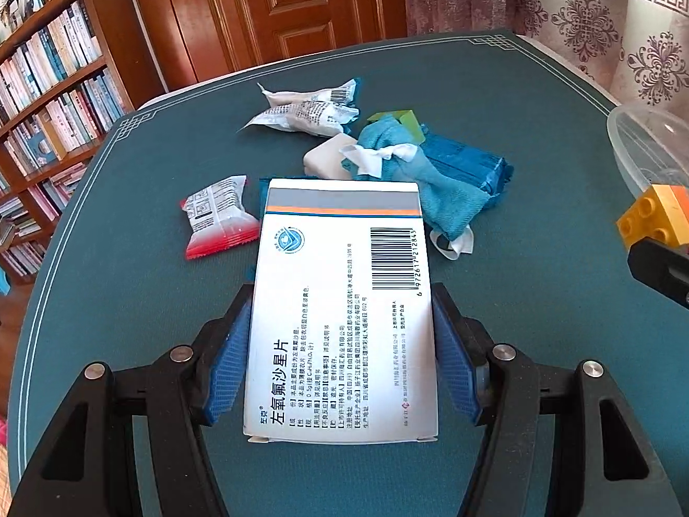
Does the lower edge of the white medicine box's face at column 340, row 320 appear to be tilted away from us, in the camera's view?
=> no
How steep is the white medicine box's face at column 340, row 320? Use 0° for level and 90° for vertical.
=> 14°
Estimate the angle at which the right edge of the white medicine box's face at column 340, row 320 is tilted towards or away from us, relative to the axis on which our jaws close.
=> 2° away from us
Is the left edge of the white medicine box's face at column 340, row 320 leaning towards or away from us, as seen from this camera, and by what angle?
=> 2° towards us
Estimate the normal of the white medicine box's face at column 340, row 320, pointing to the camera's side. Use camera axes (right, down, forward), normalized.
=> (0.04, -0.39, -0.92)
